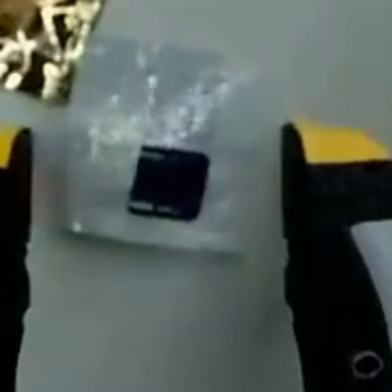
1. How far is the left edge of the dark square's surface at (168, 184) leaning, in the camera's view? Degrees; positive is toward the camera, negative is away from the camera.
2
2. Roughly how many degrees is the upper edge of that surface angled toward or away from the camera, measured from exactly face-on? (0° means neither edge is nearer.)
3 degrees toward
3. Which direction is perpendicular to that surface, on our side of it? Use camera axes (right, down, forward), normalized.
[0.10, 0.08, -0.99]
